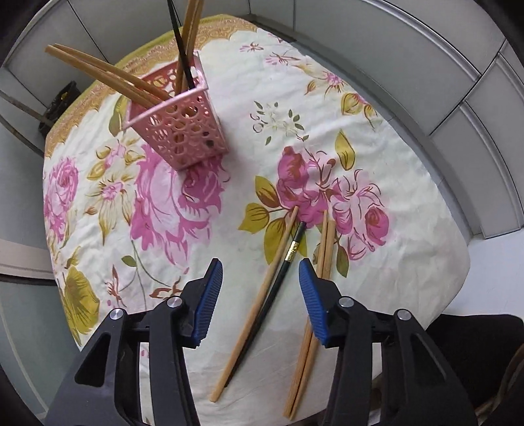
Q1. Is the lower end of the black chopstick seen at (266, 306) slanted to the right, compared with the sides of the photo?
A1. No.

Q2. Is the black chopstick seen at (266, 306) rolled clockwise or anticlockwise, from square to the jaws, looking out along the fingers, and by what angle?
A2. Clockwise by 26 degrees.

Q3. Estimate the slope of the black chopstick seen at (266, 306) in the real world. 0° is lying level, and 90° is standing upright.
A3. 1 degree.

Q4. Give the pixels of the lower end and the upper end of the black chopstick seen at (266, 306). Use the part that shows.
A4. (224, 386) and (304, 221)

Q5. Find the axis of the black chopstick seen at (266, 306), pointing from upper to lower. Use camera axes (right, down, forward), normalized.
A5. [-0.41, 0.90, -0.18]

